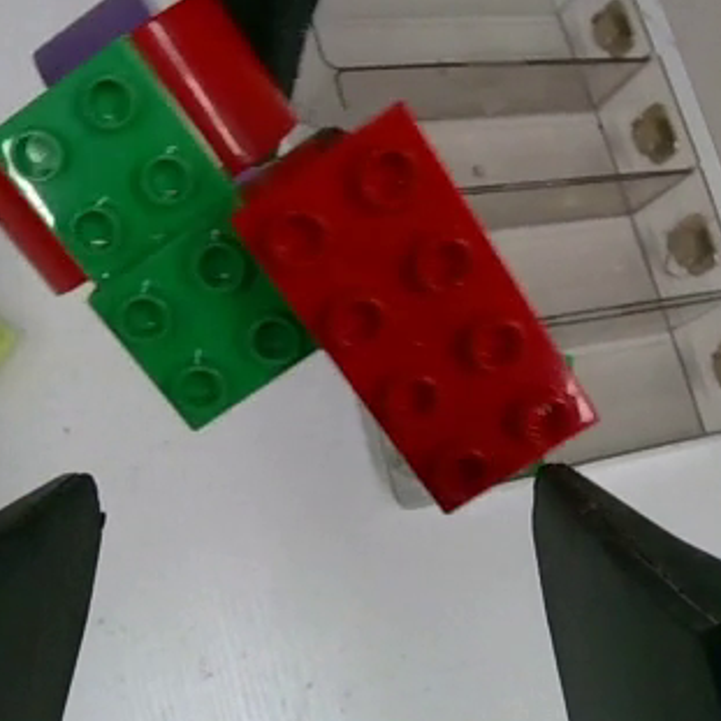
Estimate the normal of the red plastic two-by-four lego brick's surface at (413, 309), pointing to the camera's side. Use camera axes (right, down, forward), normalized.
(0.08, 0.23, -0.97)

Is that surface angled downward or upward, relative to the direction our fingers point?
Upward.

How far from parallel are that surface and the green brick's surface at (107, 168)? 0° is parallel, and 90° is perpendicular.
3 degrees.

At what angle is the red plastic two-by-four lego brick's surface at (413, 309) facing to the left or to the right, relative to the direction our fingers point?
To the right by 5 degrees.

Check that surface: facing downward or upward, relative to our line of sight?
Downward.

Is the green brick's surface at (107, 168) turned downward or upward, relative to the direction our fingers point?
Upward.

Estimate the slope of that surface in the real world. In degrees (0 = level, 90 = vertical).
32 degrees.

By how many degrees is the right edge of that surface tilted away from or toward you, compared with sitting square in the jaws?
Away from me by 6 degrees.

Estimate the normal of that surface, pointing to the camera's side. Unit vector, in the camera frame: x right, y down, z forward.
(0.11, 0.20, -0.97)

